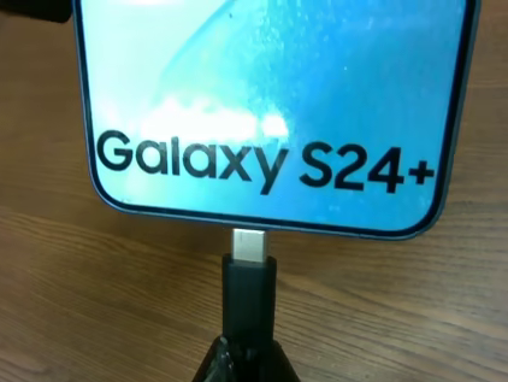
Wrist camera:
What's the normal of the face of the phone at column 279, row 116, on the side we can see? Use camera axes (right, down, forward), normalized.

(-0.18, 0.21, -0.96)

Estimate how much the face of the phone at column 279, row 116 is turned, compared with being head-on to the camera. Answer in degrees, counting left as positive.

7

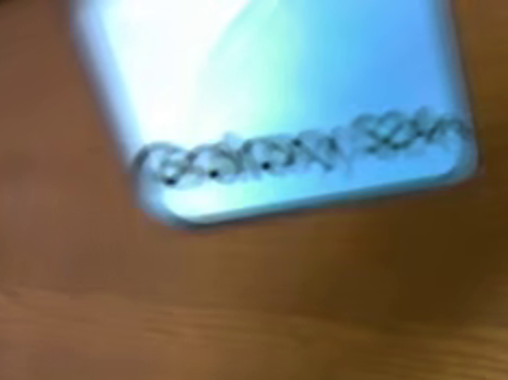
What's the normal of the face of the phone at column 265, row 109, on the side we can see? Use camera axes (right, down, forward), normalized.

(-0.02, 0.00, -1.00)

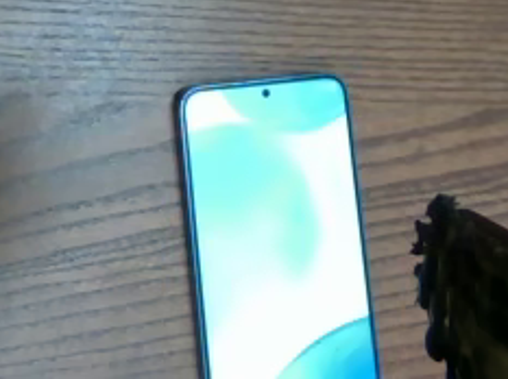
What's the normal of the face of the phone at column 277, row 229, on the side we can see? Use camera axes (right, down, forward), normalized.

(0.41, 0.16, -0.90)

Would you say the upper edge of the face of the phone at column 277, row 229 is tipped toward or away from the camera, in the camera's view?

toward the camera

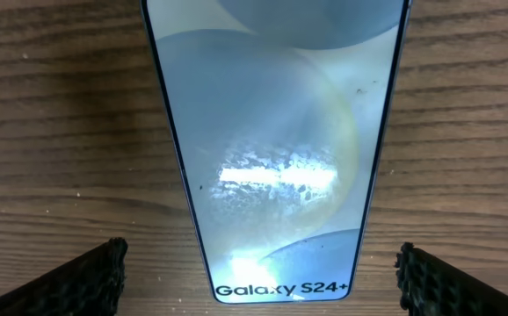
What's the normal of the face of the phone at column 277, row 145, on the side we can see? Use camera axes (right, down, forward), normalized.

(-0.02, 0.55, -0.84)

